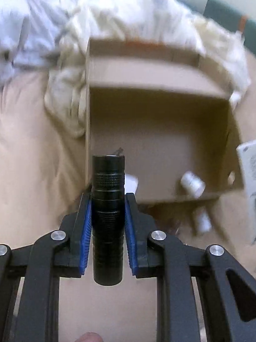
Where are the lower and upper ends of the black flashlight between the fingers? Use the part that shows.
(106, 285) and (109, 152)
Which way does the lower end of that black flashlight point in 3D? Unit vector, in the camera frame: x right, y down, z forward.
(-0.02, 0.99, 0.10)
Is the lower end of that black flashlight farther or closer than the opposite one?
farther
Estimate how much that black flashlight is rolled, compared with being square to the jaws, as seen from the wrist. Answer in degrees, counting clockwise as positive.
1
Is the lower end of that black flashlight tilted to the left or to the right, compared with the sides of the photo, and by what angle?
to the left by 1 degree
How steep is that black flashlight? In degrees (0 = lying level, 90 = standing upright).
34 degrees
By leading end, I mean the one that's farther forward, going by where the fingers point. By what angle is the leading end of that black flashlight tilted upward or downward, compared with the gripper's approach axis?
upward by 74 degrees
